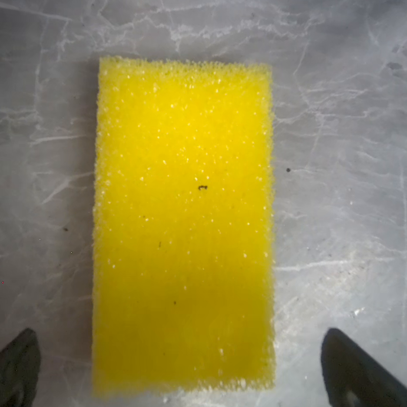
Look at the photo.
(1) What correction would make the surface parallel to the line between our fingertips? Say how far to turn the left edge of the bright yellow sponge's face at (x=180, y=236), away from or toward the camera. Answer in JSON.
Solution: {"turn": "away", "degrees": 5}
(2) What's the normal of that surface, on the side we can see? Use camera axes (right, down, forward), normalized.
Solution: x=0.17, y=0.03, z=-0.99
